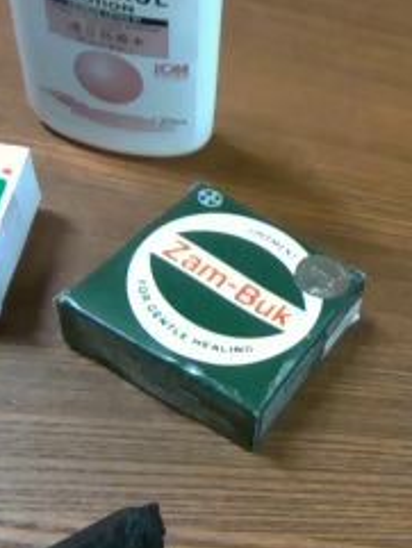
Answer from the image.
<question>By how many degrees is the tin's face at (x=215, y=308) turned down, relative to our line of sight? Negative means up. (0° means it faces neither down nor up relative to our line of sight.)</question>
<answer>-33</answer>
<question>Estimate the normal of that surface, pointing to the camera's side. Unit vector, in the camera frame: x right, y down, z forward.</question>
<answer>[0.06, -0.58, -0.81]</answer>
